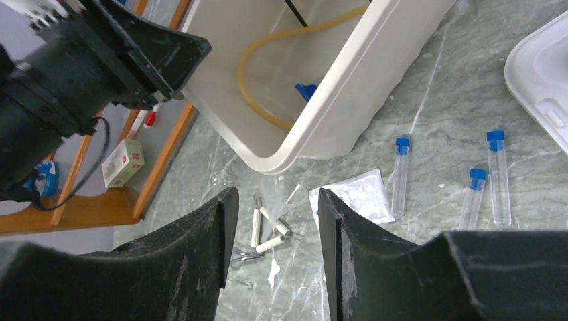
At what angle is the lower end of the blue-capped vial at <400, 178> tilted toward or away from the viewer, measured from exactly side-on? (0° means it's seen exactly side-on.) toward by 2°
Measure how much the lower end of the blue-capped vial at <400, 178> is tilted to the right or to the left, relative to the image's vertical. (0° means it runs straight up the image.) left by 5°
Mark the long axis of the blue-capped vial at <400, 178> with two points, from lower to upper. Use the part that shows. <396, 219> and <403, 137>
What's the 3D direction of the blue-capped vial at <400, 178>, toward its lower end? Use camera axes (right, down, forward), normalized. (-0.11, 0.99, -0.06)
